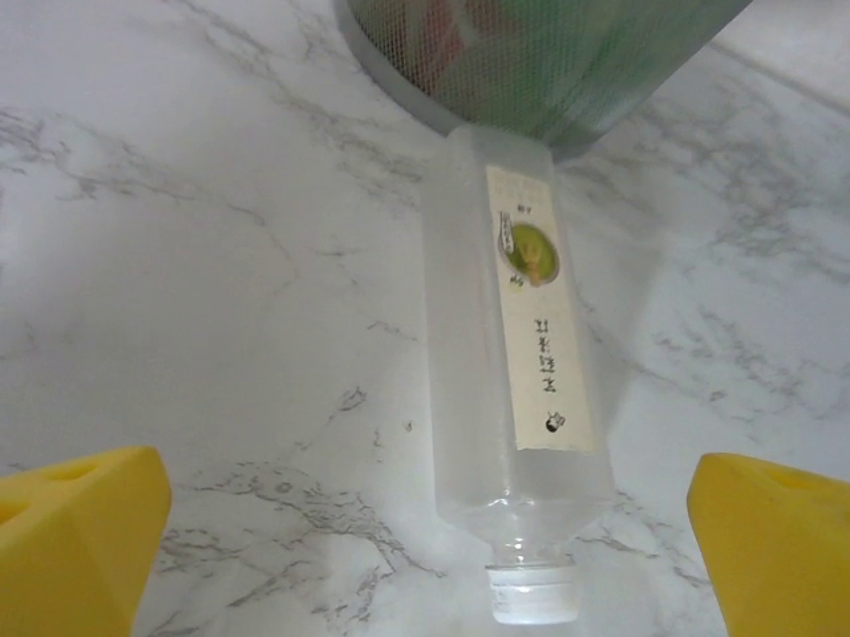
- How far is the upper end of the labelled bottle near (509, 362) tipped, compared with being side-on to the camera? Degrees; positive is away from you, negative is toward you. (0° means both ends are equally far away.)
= 21
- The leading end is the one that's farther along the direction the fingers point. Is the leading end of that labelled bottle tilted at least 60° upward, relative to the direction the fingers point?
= No
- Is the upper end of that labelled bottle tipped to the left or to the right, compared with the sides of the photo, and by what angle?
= To the left by 6°
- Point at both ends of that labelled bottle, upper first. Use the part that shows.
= (484, 123) and (534, 624)
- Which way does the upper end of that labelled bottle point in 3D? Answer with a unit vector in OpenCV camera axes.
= [-0.04, -0.93, 0.38]
